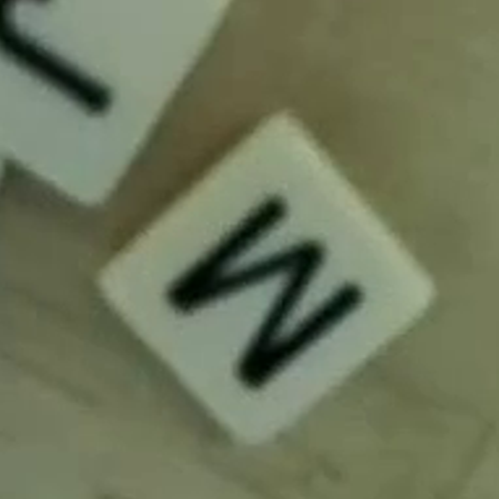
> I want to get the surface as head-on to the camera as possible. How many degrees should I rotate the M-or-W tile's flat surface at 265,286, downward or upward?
Turn it upward by 14 degrees
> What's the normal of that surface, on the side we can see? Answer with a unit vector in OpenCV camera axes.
x=0.02, y=0.23, z=-0.97
